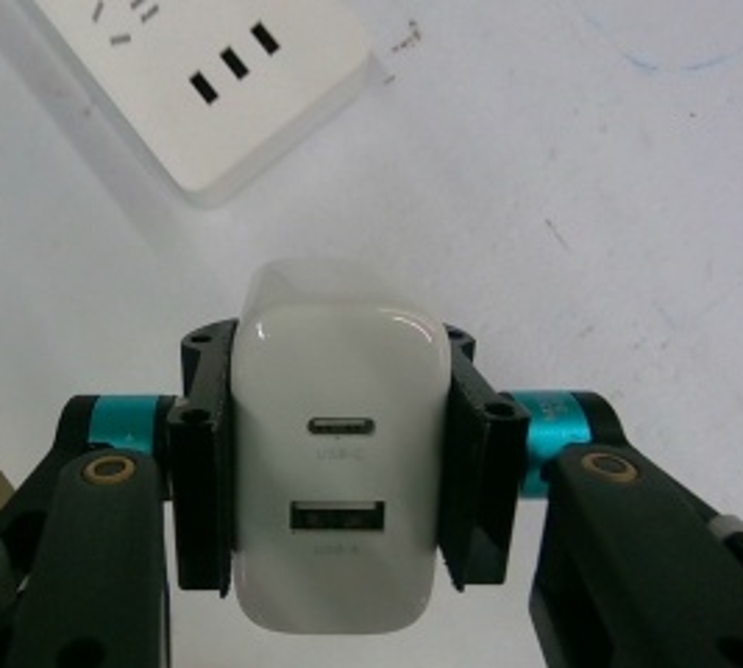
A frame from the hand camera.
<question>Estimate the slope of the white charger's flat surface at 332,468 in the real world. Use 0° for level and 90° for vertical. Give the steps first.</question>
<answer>Normal (right, down, forward): x=0.15, y=0.24, z=-0.96
Up: x=0.10, y=-0.01, z=-0.99
Result: 15 degrees.</answer>
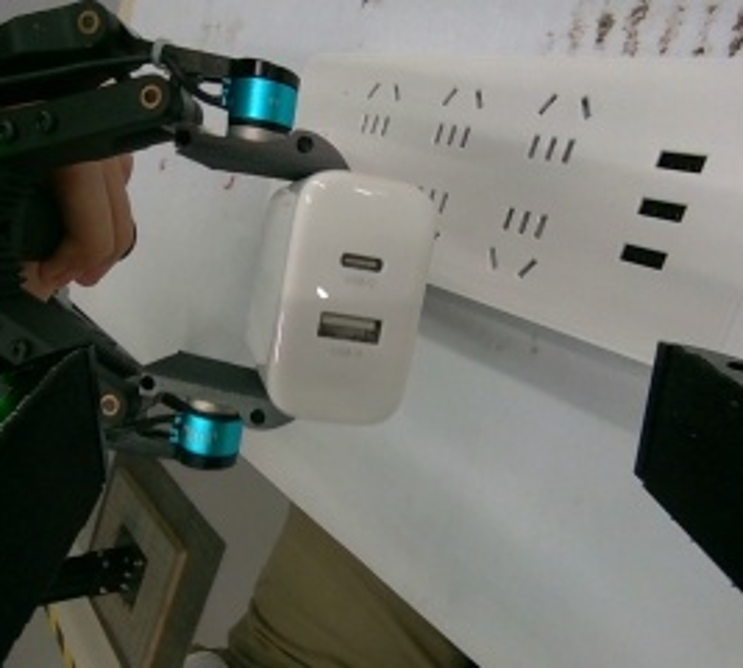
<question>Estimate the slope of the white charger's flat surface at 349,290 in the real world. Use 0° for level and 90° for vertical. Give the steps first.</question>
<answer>Normal (right, down, forward): x=0.18, y=0.20, z=-0.96
Up: x=-0.66, y=-0.09, z=-0.75
Result: 55 degrees.</answer>
